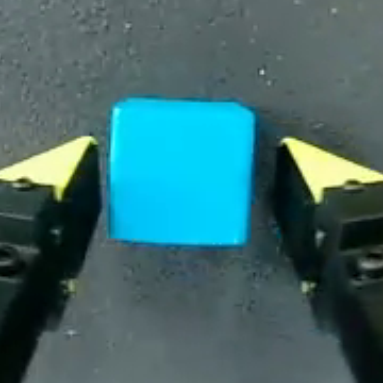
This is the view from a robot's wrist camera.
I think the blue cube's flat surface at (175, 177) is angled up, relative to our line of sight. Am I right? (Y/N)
N
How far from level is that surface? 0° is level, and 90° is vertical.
3°
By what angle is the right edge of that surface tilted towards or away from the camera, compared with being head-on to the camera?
2° towards
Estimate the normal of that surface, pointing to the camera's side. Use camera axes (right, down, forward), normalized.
x=0.00, y=0.22, z=-0.97
